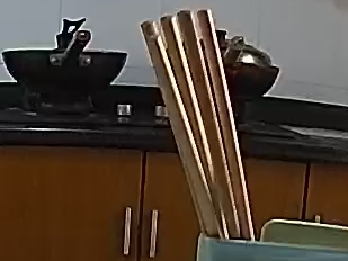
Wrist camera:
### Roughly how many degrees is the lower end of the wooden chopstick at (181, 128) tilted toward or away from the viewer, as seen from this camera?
25 deg away.

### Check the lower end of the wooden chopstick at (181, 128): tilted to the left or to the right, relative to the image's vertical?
Right.

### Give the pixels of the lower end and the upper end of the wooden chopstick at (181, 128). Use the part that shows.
(211, 237) and (149, 21)

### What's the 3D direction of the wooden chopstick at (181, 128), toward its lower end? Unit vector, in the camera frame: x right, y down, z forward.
x=0.25, y=0.88, z=0.41

